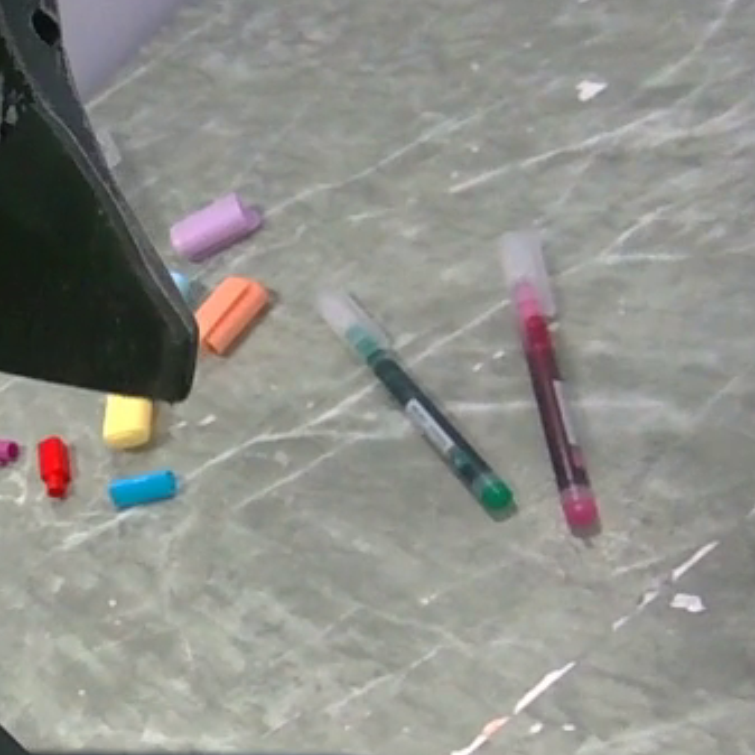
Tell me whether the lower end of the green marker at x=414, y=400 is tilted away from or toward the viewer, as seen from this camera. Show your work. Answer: Ends: lower x=508, y=515; upper x=325, y=291
Axis, upper to lower (right, down, forward): (0.44, 0.60, -0.67)
Result: Toward.
